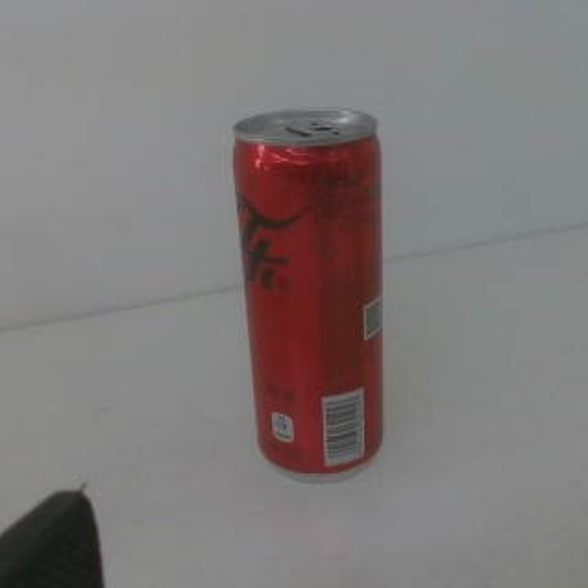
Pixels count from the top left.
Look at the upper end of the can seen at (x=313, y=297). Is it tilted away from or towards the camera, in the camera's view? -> towards the camera
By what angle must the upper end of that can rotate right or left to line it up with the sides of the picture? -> turn it 4° right
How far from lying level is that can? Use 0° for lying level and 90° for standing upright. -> 89°
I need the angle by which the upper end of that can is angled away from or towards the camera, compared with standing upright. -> 1° towards the camera
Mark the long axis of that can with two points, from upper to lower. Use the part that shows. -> (x=301, y=110) and (x=324, y=480)
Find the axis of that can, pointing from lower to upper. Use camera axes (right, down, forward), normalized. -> x=-0.07, y=-0.90, z=-0.44
